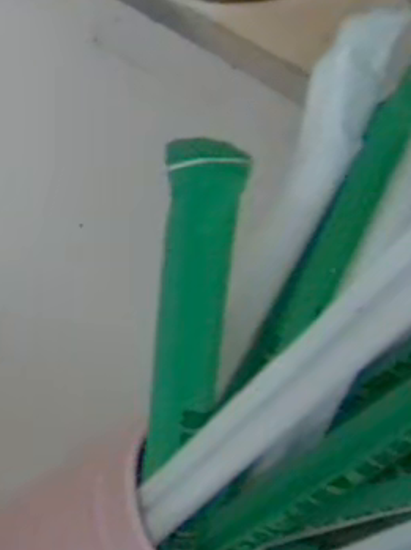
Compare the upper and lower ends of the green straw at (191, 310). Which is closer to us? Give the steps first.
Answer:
Ends: upper (215, 137); lower (168, 478)
Axis, lower to upper (right, down, forward): [0.07, -0.82, -0.56]
Result: The upper end
